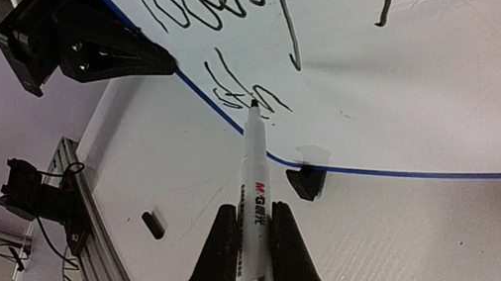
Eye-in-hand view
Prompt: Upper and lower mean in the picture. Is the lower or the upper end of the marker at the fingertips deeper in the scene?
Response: upper

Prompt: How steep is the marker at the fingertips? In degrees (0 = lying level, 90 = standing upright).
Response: 19 degrees

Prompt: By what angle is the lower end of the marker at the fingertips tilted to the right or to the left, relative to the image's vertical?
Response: 0 degrees

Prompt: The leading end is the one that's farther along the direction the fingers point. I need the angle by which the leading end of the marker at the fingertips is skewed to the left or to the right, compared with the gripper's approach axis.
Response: 0 degrees

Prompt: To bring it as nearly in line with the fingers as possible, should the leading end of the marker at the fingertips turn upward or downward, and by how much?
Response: turn it up by 1 degree

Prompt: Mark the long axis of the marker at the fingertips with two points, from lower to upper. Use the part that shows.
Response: x=254, y=280 and x=255, y=100

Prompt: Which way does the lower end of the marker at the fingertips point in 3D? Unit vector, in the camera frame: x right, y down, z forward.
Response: [-0.01, 0.66, -0.75]

